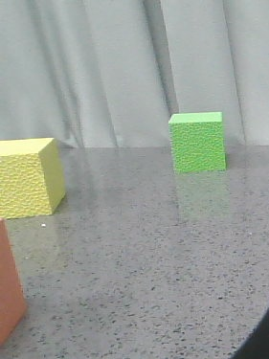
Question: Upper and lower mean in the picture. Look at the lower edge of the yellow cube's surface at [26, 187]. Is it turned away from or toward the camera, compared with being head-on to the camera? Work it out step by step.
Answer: Normal (right, down, forward): x=-0.06, y=0.31, z=-0.95
Result: away

